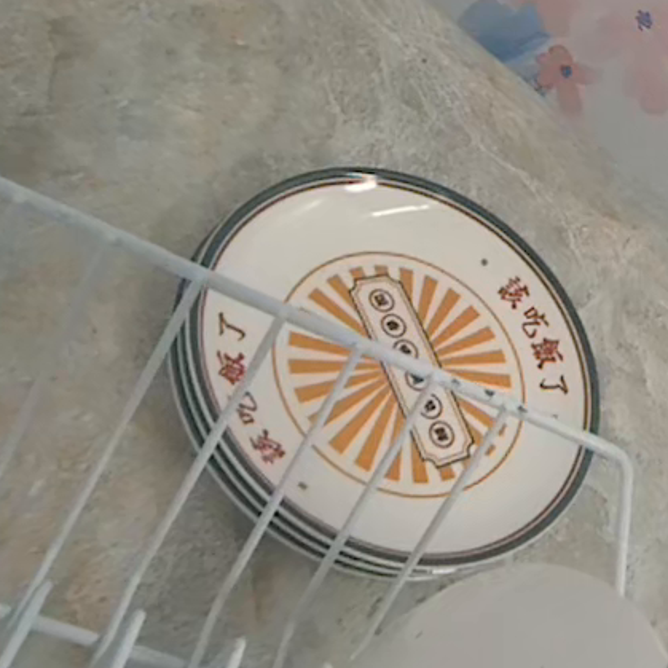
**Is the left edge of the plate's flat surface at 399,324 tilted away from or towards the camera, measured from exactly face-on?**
towards

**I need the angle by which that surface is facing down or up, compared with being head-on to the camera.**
up by 37 degrees

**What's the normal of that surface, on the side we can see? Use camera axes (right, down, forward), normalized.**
(0.35, -0.55, -0.76)

